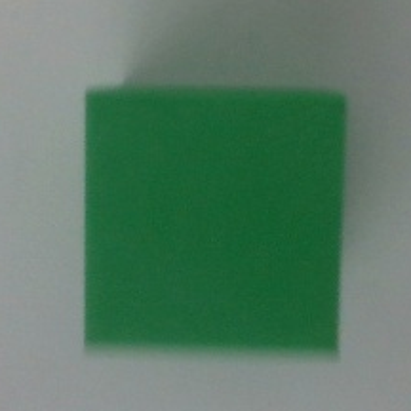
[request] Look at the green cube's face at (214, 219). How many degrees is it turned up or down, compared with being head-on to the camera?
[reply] down by 6 degrees
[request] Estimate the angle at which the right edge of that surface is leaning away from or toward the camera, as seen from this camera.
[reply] toward the camera by 1 degree
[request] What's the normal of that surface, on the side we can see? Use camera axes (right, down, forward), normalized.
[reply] [-0.03, 0.09, -1.00]
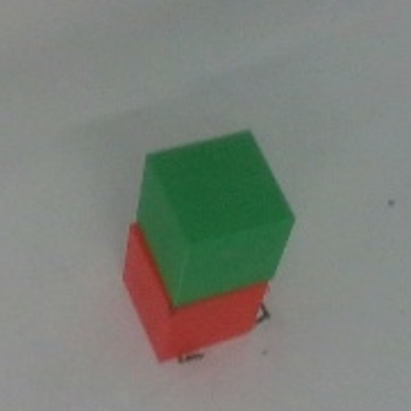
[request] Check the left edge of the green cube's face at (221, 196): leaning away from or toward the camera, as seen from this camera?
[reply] toward the camera
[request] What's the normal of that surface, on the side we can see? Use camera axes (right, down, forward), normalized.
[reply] [0.13, -0.50, -0.86]
